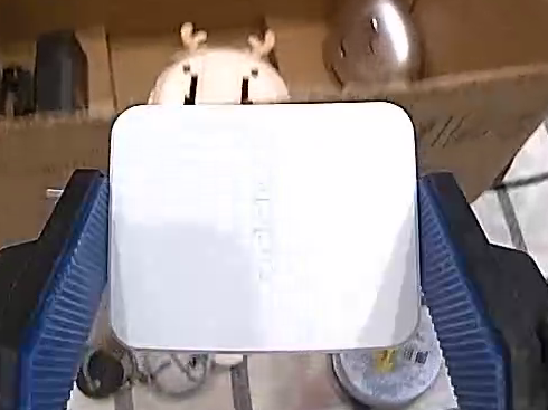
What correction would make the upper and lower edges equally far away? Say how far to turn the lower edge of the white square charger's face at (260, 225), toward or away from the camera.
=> turn it toward the camera by 6 degrees
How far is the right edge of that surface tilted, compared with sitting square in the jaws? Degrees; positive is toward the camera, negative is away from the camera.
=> 1
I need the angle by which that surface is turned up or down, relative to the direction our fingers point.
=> up by 27 degrees
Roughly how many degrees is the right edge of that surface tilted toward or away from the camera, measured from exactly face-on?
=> 0 degrees
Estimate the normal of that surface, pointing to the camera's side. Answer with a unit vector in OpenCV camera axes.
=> [0.02, 0.07, -1.00]
